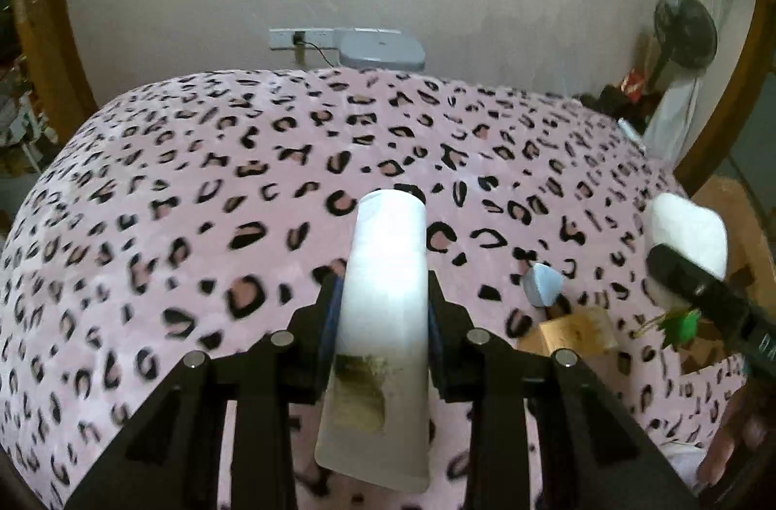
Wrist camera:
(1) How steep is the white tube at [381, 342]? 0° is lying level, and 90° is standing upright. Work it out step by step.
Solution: Ends: upper [392, 189]; lower [367, 490]
Axis, lower to upper (right, down, forward): [0.06, -0.86, 0.50]
Up: [0.12, -0.53, -0.84]
Result: 2 degrees
